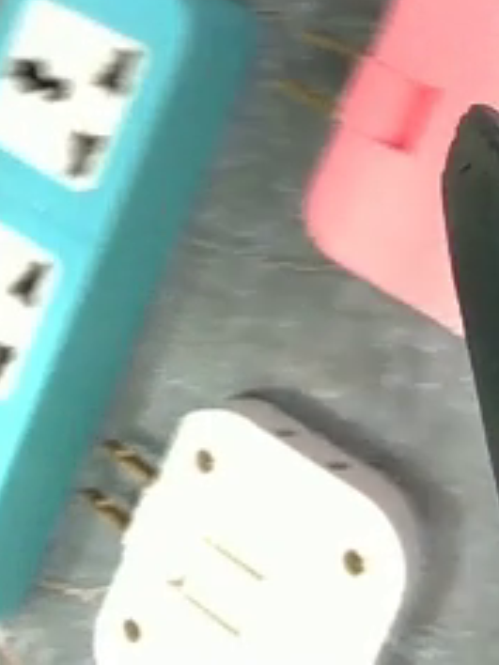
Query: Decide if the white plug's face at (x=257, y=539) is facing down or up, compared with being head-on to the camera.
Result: down
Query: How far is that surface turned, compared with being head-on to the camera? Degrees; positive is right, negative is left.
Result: -28
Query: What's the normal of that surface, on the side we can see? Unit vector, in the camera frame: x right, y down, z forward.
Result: x=-0.47, y=0.07, z=-0.88
